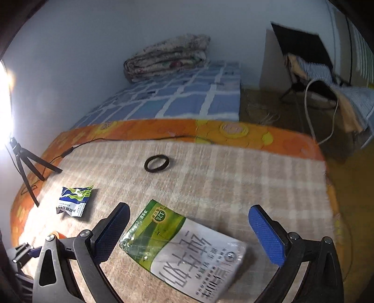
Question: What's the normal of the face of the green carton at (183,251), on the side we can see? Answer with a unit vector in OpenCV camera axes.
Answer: [-0.18, -0.68, -0.71]

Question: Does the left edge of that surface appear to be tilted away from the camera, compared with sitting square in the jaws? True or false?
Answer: true

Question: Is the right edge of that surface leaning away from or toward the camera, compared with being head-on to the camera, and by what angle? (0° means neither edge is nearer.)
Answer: 12 degrees toward the camera

